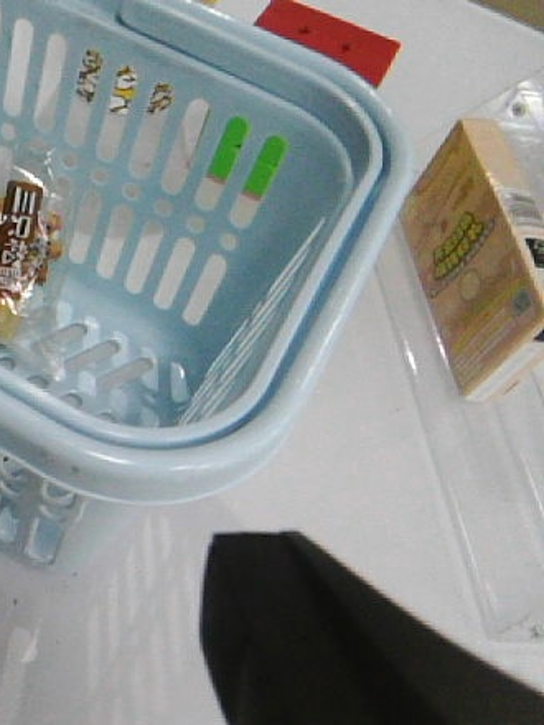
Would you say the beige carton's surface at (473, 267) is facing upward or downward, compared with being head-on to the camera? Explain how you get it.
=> Normal (right, down, forward): x=-0.92, y=-0.07, z=-0.39
Result: up
